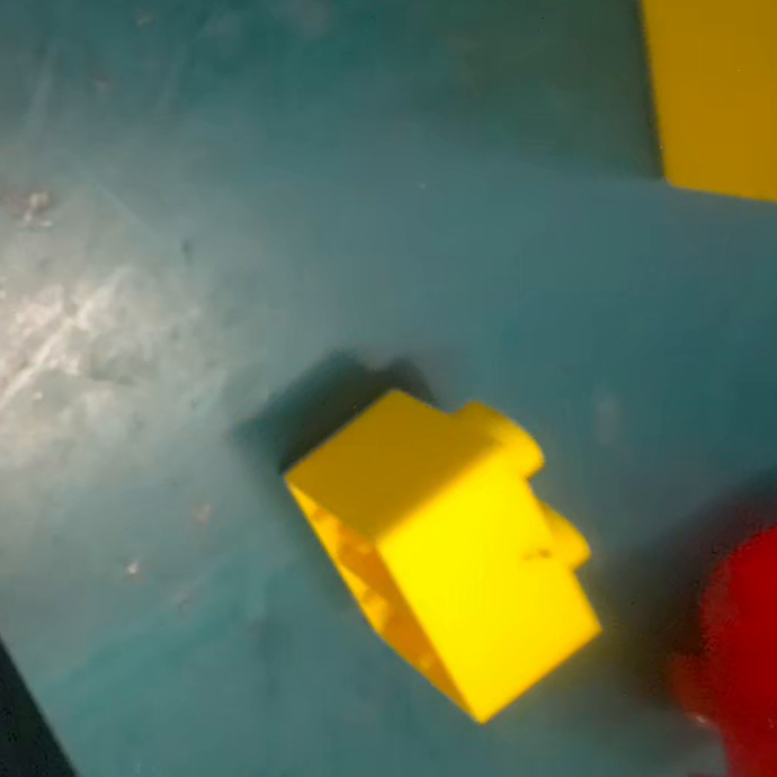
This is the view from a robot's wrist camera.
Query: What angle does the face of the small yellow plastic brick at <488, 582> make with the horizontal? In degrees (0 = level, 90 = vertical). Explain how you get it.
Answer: Normal (right, down, forward): (0.65, 0.35, -0.68)
Up: (0.66, 0.40, -0.64)
Result: 4°
